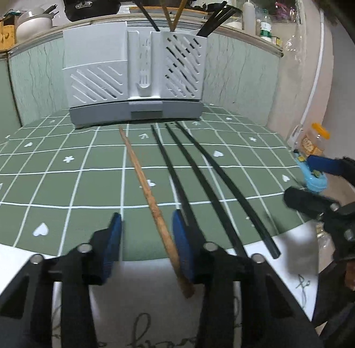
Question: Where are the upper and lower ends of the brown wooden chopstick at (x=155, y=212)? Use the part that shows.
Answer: (x=121, y=126) and (x=190, y=297)

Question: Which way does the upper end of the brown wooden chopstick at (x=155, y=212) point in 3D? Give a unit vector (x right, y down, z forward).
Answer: (-0.41, -0.64, 0.65)

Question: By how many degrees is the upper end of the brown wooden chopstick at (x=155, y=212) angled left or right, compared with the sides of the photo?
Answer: 22° left

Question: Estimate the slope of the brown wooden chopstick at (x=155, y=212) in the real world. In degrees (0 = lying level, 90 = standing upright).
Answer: 0°

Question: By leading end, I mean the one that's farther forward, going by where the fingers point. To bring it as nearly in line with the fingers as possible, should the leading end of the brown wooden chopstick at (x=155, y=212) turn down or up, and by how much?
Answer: turn it 28° down

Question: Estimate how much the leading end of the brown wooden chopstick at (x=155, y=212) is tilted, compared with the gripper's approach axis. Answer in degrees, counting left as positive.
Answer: 18

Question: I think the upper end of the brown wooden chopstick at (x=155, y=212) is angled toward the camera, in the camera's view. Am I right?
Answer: no

